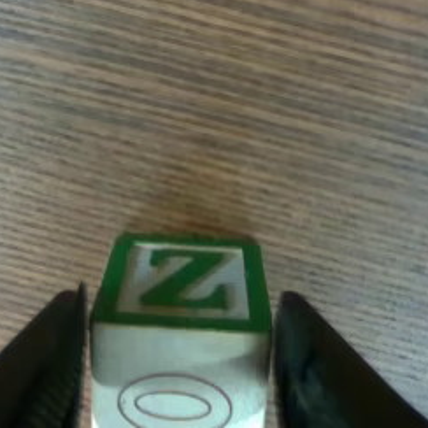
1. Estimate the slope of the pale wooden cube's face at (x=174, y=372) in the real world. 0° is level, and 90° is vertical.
4 deg.
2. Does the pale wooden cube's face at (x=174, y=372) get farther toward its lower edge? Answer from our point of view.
Yep.
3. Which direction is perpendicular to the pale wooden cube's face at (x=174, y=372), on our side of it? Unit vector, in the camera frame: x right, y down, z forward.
(0.03, 0.39, -0.92)
